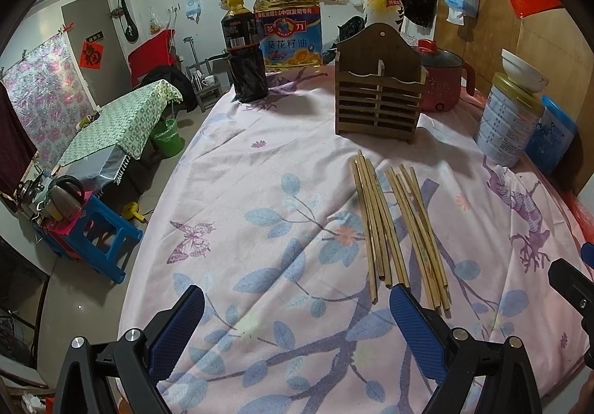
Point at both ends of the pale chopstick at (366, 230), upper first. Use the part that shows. (353, 158) and (374, 302)
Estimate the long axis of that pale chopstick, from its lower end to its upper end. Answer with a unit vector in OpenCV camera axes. [0.03, -0.80, 0.60]
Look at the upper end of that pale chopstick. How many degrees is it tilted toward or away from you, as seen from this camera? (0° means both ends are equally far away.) away from me by 34°
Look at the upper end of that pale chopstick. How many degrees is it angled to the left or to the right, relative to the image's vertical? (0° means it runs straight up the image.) to the left by 8°
